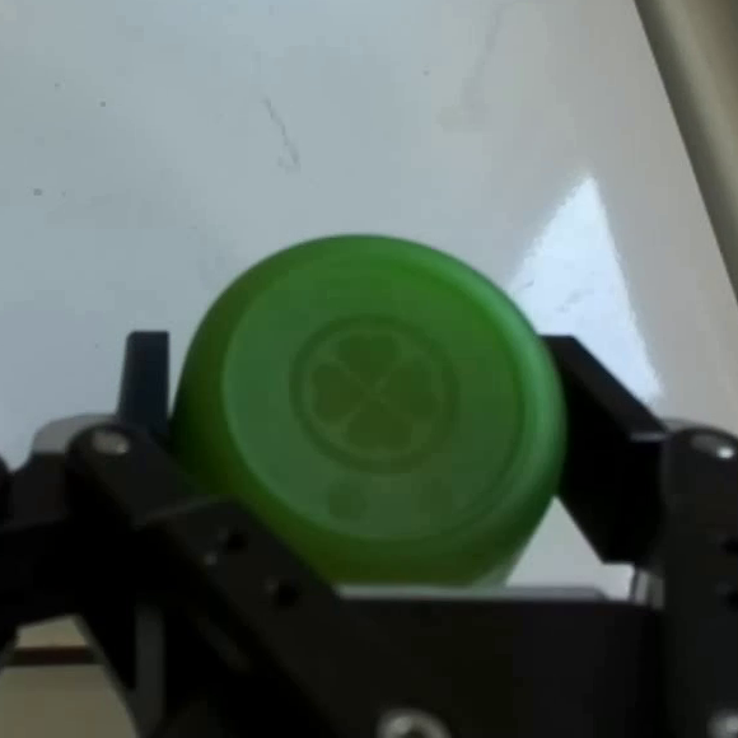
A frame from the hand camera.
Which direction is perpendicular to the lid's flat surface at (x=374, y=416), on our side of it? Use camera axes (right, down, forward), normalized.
x=0.16, y=-0.39, z=-0.91
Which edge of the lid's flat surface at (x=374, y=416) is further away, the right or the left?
the right edge
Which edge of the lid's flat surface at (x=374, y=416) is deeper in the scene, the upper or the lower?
the upper edge
